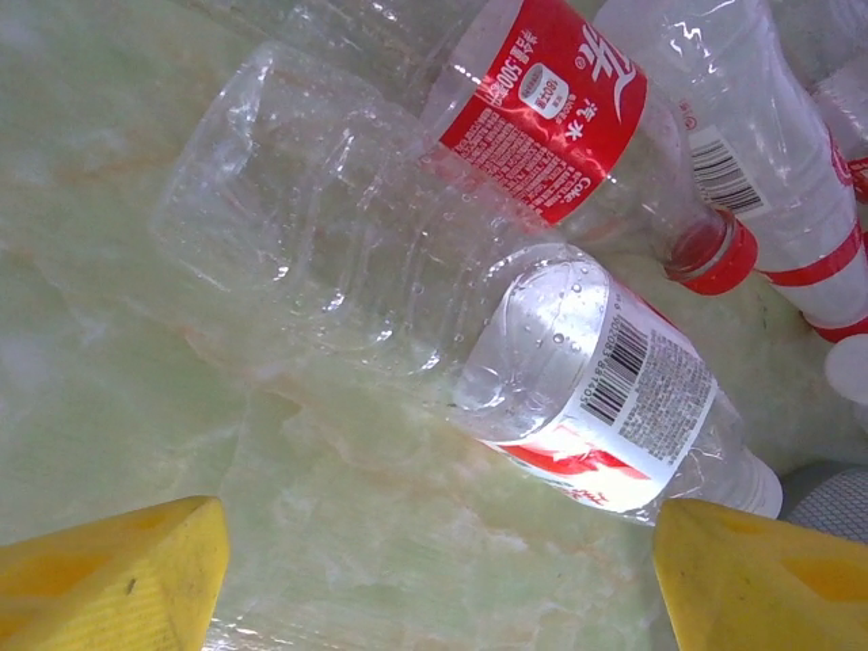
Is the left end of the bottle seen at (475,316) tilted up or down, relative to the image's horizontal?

Up

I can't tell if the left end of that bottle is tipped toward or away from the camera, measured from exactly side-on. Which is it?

Toward

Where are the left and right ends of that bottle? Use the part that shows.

(198,126) and (770,519)

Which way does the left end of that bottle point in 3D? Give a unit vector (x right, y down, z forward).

[-0.79, -0.52, -0.32]

